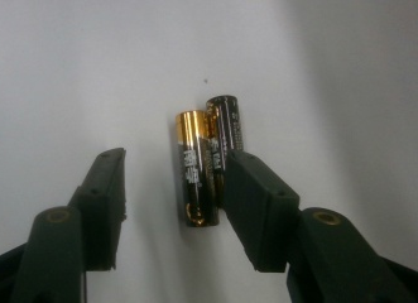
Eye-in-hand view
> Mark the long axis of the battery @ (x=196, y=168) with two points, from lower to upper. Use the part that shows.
(x=202, y=226) and (x=191, y=111)
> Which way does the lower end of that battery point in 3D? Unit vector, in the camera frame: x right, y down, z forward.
x=0.10, y=0.99, z=-0.07
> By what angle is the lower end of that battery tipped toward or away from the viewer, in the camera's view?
toward the viewer by 1 degree
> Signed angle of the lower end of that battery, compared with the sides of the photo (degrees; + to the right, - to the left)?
6
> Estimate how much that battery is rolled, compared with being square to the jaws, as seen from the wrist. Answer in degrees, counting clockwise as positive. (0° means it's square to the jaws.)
-5
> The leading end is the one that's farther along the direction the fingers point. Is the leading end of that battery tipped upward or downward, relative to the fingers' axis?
upward
